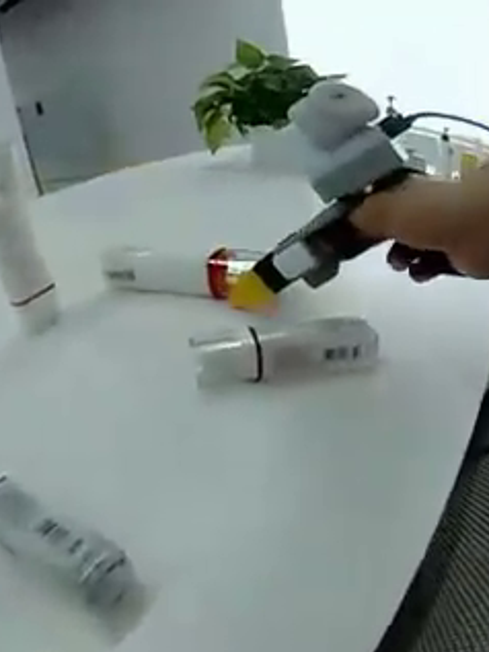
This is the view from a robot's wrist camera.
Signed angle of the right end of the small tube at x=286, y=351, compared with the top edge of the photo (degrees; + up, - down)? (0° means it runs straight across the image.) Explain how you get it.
Ends: right x=377, y=339; left x=196, y=368
Result: 9
